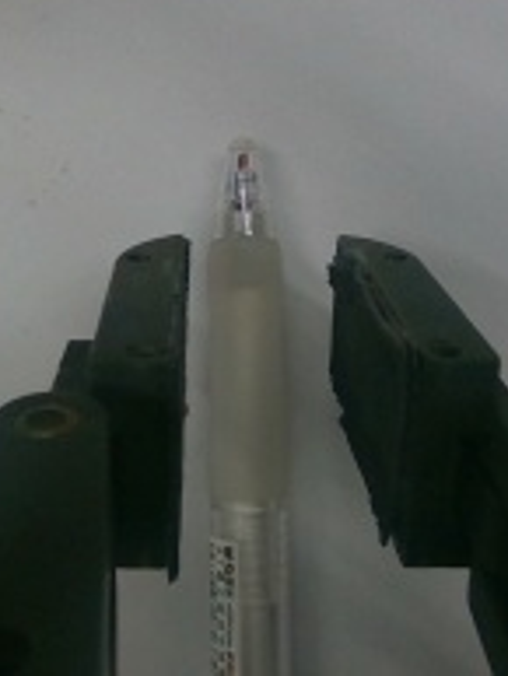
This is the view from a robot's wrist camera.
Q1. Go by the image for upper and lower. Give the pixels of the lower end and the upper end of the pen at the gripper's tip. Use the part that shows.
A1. 248,675 and 246,141

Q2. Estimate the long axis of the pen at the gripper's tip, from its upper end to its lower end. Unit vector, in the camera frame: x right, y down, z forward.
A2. (0.00, 1.00, -0.06)

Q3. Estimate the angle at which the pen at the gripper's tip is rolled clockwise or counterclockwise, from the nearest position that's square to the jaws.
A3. 0 degrees.

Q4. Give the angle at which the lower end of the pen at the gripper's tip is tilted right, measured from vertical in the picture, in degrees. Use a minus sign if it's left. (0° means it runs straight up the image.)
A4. 0

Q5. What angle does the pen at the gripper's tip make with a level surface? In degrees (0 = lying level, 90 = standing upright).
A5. 2 degrees.

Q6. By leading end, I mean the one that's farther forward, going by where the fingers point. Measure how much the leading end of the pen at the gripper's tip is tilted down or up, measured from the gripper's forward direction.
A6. Up by 63 degrees.

